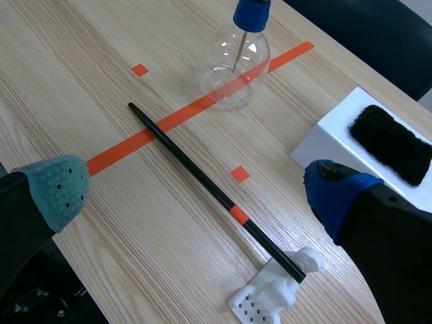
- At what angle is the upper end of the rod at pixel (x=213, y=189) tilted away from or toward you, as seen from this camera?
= 20 degrees away from me.
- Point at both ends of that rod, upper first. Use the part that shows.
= (x=129, y=103) and (x=302, y=280)
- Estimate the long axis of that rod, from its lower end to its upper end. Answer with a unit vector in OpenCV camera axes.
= [-0.67, -0.65, 0.35]
